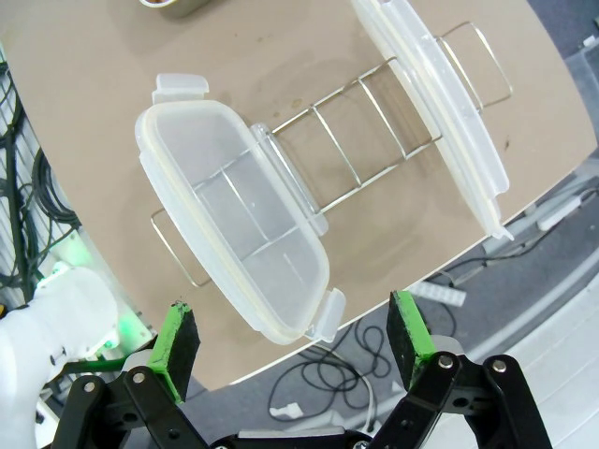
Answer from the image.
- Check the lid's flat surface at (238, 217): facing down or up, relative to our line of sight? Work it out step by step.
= Normal (right, down, forward): x=0.81, y=-0.46, z=-0.36
Result: up
